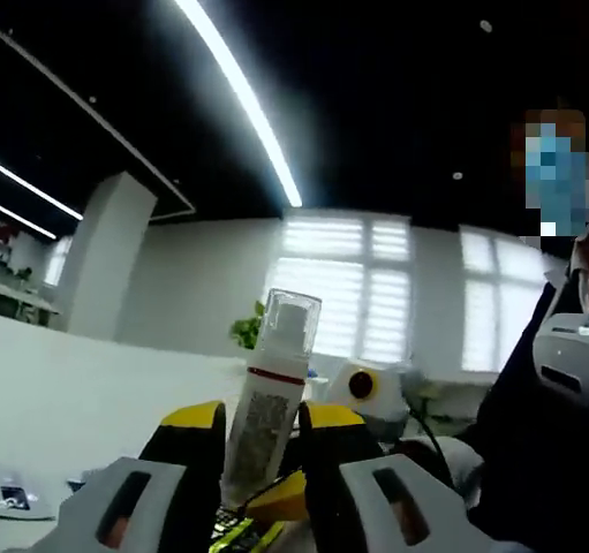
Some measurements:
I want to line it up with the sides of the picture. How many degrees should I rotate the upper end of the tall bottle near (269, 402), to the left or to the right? turn it to the left by 14 degrees
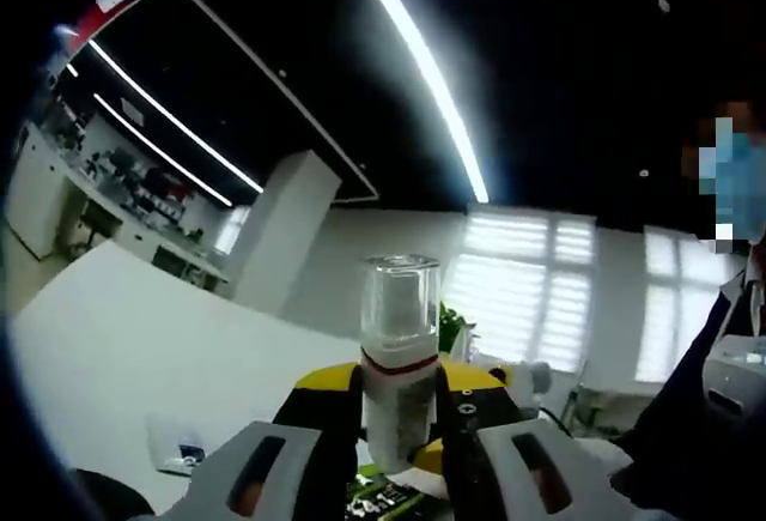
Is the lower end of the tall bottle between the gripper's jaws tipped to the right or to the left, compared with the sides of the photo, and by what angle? to the left by 3 degrees
